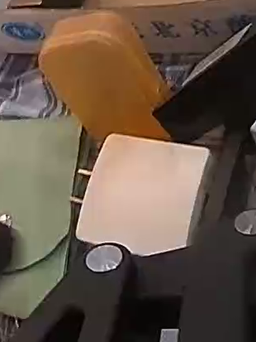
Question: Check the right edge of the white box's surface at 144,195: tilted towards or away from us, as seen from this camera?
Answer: Towards.

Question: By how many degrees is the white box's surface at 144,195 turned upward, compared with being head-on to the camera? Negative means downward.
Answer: 24

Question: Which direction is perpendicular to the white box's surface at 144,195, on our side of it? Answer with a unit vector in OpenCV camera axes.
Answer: x=-0.51, y=-0.40, z=-0.77

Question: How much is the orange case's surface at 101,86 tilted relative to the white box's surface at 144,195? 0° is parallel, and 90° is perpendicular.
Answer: 76 degrees.

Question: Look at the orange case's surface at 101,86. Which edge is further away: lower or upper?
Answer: Lower.

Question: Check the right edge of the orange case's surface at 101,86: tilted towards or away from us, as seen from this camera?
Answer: Towards.

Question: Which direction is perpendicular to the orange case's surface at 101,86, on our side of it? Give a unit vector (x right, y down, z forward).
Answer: x=-0.24, y=0.79, z=-0.57

